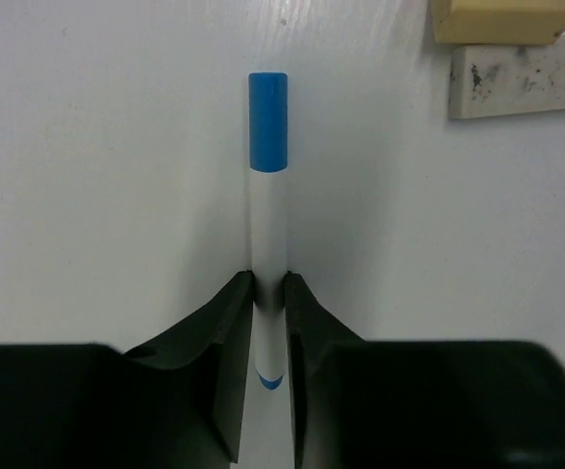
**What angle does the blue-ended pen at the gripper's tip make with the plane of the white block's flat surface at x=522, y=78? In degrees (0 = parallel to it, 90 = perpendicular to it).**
1 degree

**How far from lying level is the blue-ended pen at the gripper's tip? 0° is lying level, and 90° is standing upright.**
2 degrees

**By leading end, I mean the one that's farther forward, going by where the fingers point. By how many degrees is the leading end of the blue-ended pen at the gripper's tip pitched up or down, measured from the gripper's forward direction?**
up by 64 degrees

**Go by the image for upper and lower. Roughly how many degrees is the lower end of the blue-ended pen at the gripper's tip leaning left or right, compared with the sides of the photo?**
right by 1 degree

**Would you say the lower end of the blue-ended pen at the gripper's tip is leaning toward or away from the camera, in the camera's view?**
away from the camera

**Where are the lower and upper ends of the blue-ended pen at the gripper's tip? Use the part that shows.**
x=271, y=389 and x=267, y=72

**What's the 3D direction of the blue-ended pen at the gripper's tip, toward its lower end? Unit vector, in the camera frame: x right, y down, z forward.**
x=0.00, y=0.91, z=0.41

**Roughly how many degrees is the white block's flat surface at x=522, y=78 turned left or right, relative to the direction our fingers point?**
left by 3 degrees

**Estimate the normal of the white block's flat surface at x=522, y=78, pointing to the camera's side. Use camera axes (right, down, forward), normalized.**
x=-0.04, y=0.43, z=-0.90

